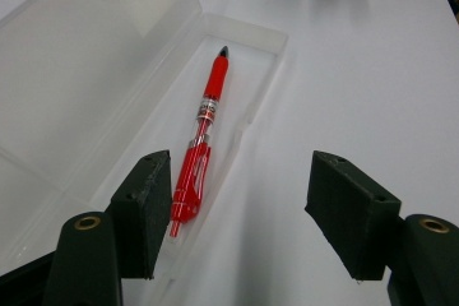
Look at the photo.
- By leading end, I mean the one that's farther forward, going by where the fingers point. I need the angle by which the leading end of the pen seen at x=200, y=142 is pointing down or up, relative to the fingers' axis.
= 46 degrees up
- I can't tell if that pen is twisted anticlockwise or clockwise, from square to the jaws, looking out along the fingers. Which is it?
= clockwise
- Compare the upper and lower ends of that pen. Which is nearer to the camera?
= lower
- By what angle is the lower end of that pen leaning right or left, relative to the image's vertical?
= 14 degrees left
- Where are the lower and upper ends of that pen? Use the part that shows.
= x=177, y=237 and x=224, y=46
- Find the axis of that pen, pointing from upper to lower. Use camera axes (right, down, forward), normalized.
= x=-0.17, y=0.88, z=-0.45
